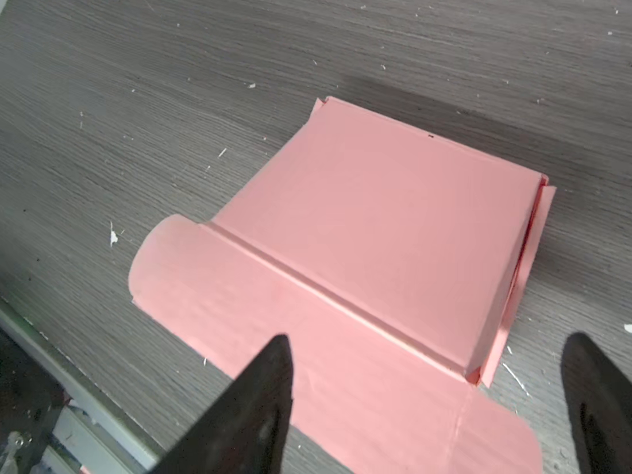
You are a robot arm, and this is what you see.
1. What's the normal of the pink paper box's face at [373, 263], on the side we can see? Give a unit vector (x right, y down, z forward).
(-0.27, -0.51, -0.81)
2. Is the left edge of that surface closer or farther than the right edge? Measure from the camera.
farther
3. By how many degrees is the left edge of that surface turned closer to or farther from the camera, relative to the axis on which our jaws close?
farther by 3°
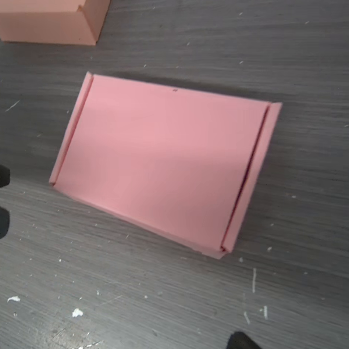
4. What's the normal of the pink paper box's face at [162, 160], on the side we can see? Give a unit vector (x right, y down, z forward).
(-0.12, -0.27, -0.96)
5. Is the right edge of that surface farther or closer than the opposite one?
closer
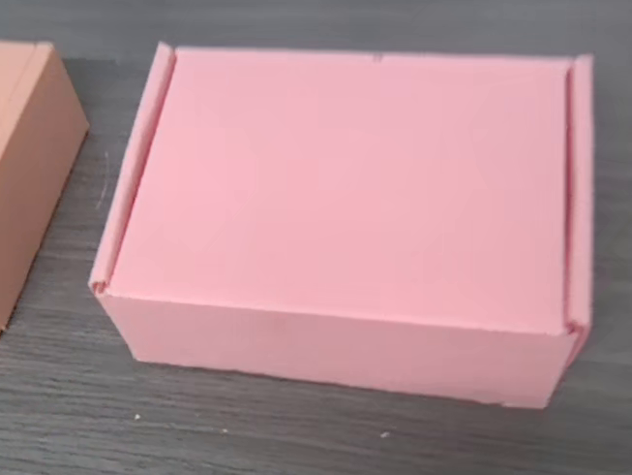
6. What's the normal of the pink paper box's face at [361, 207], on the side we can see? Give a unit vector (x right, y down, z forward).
(-0.09, -0.60, -0.80)
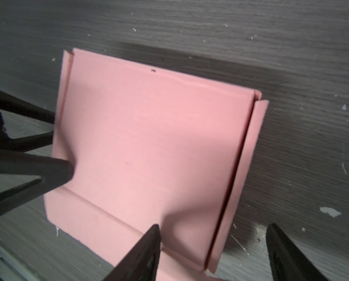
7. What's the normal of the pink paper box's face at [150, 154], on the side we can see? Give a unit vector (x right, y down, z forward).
(-0.51, -0.02, -0.86)
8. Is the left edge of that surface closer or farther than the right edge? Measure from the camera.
farther
